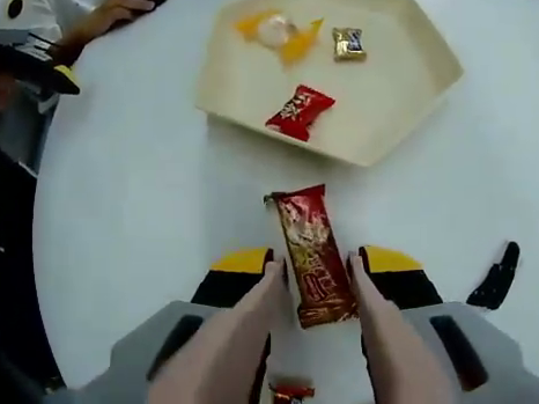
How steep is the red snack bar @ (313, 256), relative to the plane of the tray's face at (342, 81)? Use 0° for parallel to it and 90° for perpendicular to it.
2 degrees.

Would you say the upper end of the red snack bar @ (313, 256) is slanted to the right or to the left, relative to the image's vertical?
To the left.

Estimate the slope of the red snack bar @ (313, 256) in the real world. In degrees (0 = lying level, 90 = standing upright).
1 degree.

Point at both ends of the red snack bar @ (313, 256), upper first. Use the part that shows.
(295, 187) and (334, 322)

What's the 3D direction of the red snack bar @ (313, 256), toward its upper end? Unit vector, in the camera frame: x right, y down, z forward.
(-0.19, -0.94, 0.28)

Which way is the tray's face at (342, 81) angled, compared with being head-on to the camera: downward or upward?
Upward.

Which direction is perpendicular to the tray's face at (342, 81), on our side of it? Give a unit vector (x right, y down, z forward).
(-0.19, -0.20, -0.96)

